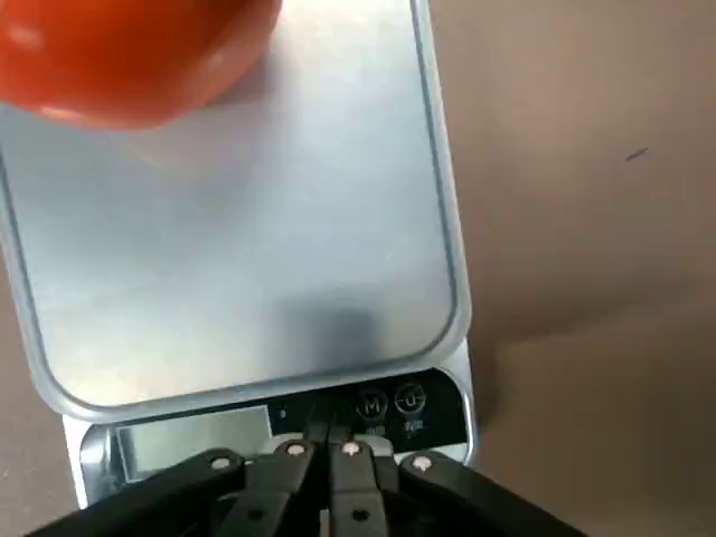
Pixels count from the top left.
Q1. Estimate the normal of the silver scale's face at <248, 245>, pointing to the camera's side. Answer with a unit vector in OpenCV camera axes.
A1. [0.06, 0.04, -1.00]

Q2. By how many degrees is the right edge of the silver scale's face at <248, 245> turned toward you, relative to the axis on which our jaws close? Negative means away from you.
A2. -5

